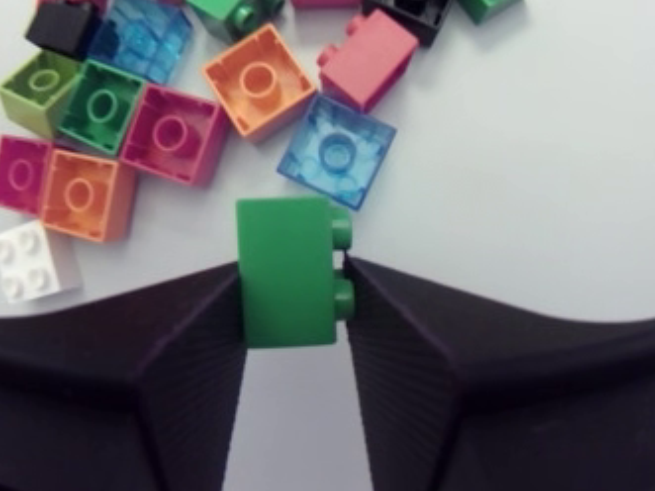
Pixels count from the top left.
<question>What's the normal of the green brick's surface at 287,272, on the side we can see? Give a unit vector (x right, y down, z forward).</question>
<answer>x=0.09, y=0.12, z=-0.99</answer>
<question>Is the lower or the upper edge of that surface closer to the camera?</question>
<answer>upper</answer>
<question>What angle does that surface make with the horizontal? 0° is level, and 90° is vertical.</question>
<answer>8 degrees</answer>
